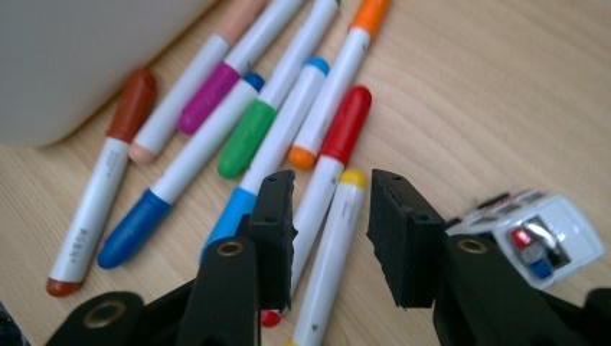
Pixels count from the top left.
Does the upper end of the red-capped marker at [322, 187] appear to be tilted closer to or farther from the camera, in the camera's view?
farther
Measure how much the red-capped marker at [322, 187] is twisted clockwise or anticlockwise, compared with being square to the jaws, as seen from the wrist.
23° clockwise
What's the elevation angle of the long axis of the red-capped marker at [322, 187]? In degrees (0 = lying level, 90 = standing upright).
1°
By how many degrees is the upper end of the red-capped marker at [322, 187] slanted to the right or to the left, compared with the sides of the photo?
20° right
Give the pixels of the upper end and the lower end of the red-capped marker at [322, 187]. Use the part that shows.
[360, 84] and [284, 291]
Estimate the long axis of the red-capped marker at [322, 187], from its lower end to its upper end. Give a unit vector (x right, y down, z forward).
x=0.35, y=-0.92, z=0.17
